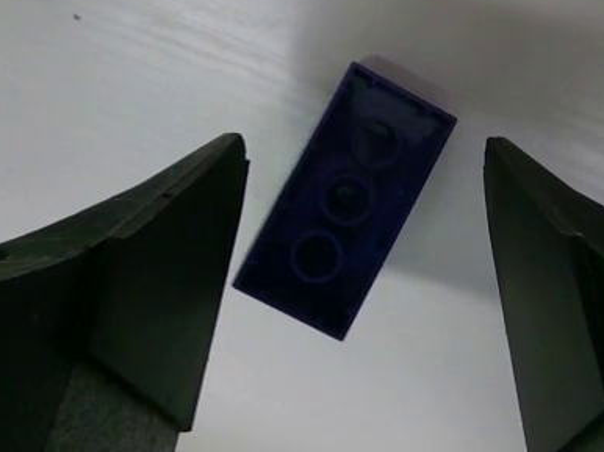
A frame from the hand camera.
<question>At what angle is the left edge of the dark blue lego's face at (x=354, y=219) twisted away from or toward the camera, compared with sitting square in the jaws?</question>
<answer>0 degrees</answer>
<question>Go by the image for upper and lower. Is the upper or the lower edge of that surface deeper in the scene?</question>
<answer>Lower</answer>
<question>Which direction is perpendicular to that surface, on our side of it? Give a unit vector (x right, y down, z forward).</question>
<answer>x=-0.14, y=0.32, z=-0.94</answer>
